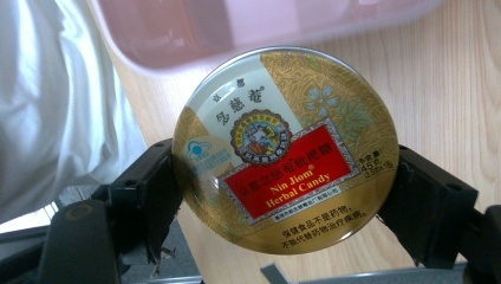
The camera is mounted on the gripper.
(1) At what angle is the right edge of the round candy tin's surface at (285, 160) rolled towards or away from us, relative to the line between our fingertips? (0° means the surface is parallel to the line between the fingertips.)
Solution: Towards us by 5 degrees.
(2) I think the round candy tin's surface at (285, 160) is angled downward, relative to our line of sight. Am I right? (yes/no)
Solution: Yes.
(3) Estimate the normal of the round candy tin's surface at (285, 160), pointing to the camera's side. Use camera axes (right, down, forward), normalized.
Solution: (-0.07, 0.30, -0.95)
